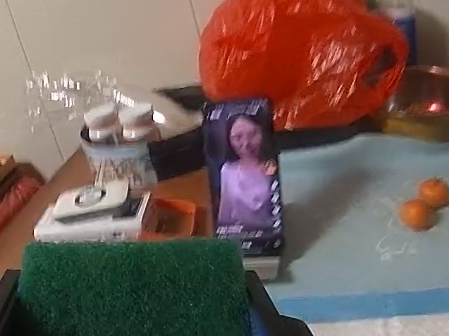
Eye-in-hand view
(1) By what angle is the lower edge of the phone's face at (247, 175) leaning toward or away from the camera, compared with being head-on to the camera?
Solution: Away by 4°
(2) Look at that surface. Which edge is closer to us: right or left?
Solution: Right
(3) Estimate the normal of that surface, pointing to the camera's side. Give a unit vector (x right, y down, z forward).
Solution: x=-0.21, y=0.05, z=-0.98
